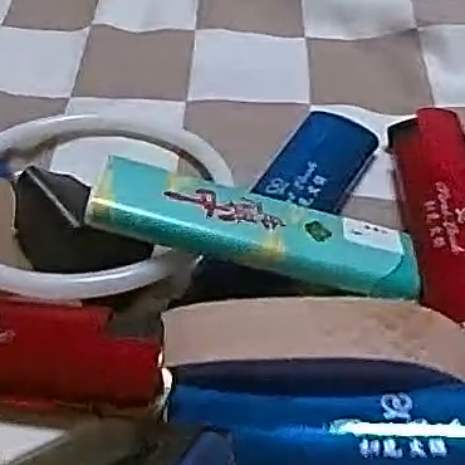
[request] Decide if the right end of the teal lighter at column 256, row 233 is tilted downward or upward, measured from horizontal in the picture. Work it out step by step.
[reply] Ends: right column 423, row 275; left column 93, row 187
Result: Downward.
